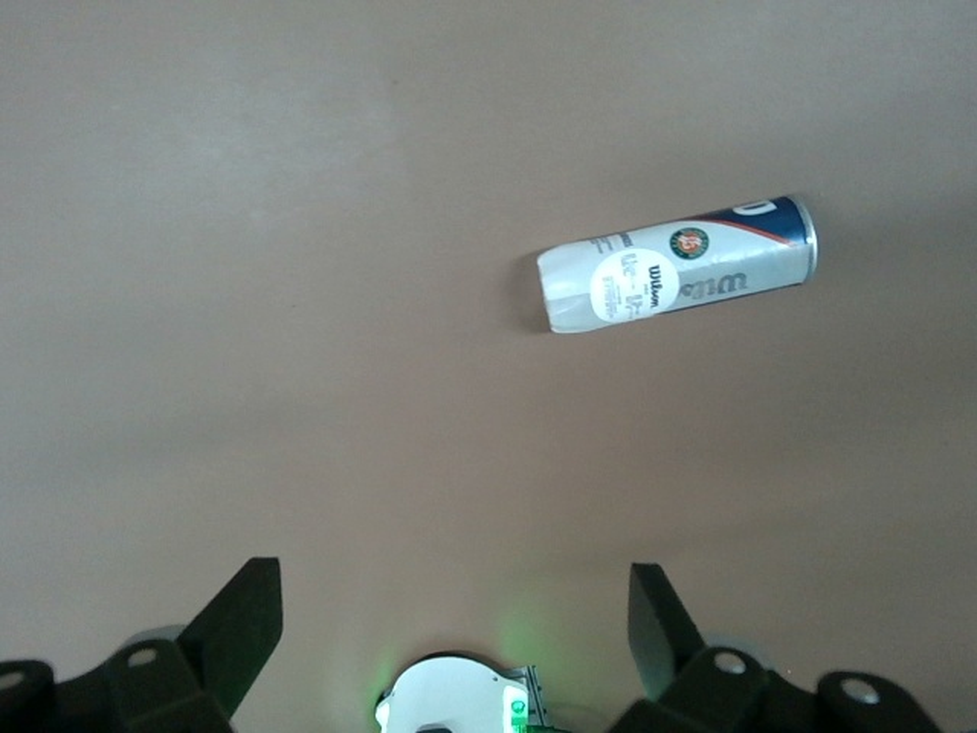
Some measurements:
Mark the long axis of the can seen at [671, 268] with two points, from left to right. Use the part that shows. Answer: [544, 297] and [815, 235]
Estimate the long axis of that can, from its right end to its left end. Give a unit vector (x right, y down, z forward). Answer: x=-0.97, y=0.21, z=0.10
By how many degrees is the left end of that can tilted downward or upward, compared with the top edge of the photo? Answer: 13 degrees downward.
